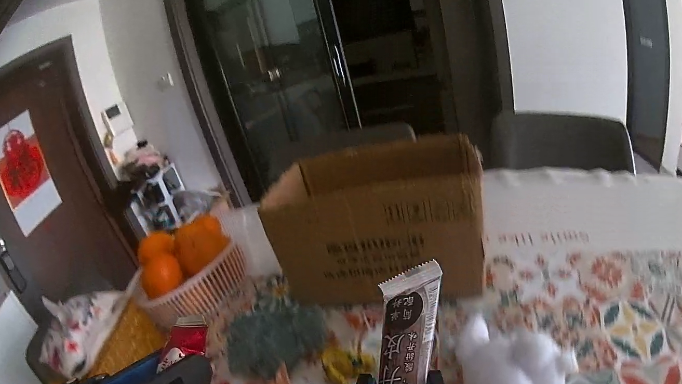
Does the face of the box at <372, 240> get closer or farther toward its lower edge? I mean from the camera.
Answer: farther
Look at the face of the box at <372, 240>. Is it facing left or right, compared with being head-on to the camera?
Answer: left
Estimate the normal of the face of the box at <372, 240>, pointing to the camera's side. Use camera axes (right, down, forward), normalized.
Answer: [-0.22, 0.44, -0.87]
